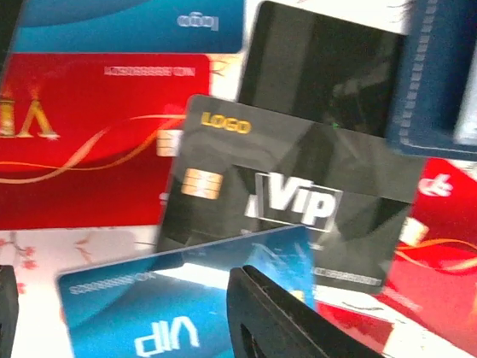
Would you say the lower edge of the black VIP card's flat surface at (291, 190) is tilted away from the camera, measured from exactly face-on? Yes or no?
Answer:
yes
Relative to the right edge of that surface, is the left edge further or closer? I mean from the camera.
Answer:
closer
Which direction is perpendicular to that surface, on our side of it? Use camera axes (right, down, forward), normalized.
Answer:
x=0.39, y=0.20, z=-0.90
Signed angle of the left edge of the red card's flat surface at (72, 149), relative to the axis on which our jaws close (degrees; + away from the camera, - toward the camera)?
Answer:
-6
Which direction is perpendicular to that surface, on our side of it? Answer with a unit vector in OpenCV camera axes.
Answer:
x=0.39, y=0.20, z=-0.90
